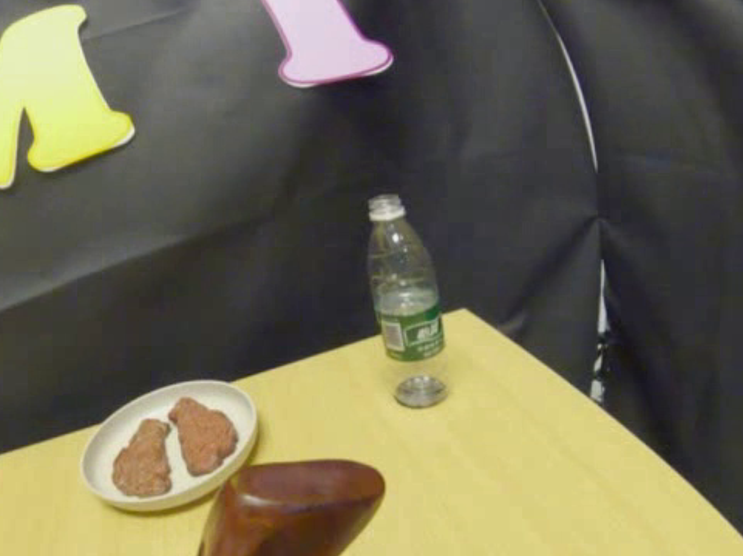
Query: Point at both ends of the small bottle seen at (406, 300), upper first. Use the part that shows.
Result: (378, 195) and (425, 405)
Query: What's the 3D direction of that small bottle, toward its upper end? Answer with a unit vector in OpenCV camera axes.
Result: [-0.21, -0.96, -0.19]
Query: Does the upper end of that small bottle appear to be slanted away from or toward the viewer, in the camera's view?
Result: Toward.
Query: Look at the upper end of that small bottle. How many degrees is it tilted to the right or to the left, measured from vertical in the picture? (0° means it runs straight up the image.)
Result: Left by 13°.
